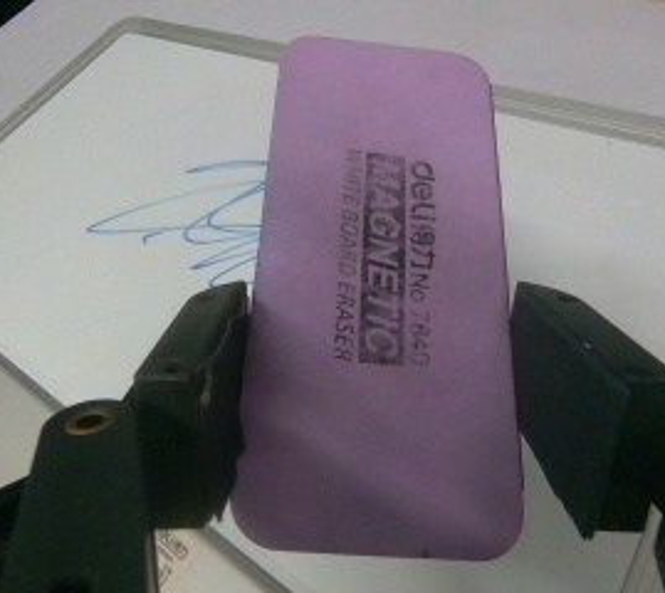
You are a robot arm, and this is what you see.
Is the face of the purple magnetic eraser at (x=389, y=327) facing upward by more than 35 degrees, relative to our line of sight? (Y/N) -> N
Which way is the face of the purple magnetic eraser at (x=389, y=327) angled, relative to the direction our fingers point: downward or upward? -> upward
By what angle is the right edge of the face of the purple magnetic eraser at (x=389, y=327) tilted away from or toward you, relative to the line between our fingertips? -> away from me by 1 degree
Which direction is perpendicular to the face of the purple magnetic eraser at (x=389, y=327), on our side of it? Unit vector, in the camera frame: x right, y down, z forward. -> x=0.04, y=-0.33, z=-0.94
